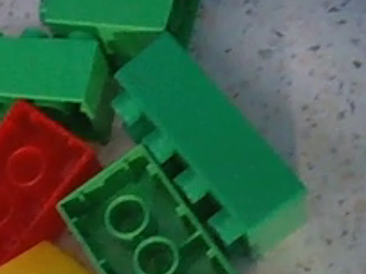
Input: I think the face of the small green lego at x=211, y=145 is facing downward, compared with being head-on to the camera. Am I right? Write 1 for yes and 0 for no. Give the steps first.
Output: Normal (right, down, forward): x=-0.16, y=-0.37, z=-0.91
Result: 0
